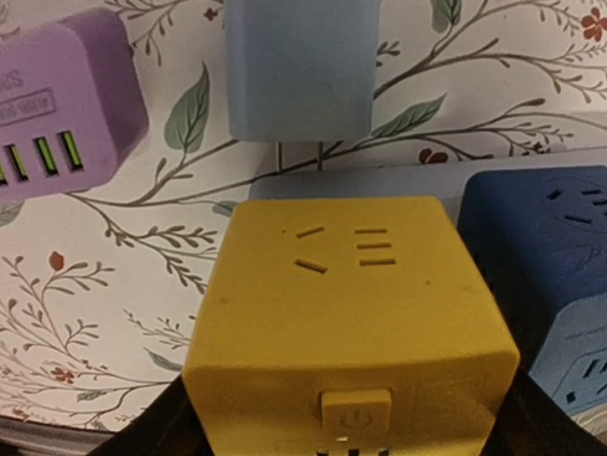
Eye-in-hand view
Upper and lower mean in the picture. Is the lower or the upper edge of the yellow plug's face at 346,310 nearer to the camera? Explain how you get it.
Normal (right, down, forward): x=-0.06, y=-0.80, z=-0.60
Result: Lower

